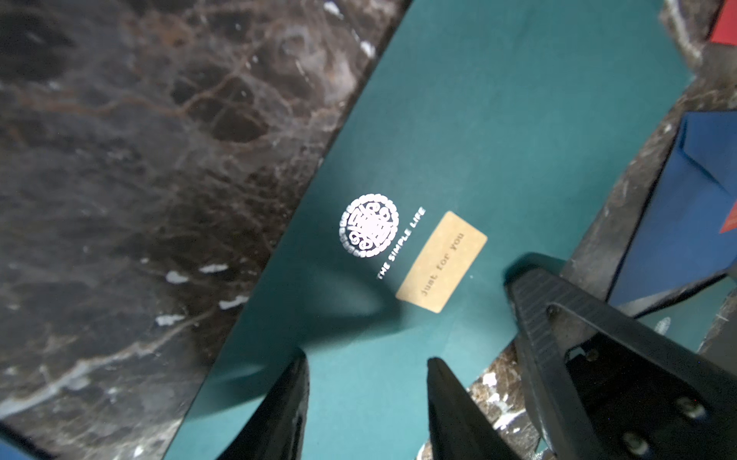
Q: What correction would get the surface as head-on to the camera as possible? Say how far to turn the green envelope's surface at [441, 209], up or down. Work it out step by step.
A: Normal (right, down, forward): (0.32, 0.38, -0.87)
Result: turn it up by 22 degrees
